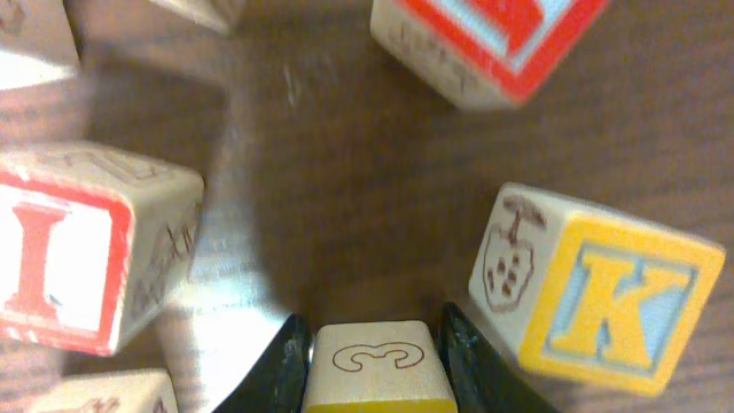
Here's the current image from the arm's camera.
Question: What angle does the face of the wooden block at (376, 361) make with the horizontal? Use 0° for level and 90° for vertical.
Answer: 88 deg

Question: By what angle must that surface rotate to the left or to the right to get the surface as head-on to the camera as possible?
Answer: 0 deg

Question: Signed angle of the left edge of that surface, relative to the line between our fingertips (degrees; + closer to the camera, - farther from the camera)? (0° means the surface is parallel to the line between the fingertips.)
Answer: -1

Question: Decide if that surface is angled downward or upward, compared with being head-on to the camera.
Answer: Up

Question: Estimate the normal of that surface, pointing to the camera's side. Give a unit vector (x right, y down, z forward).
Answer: [-0.01, -0.98, -0.18]

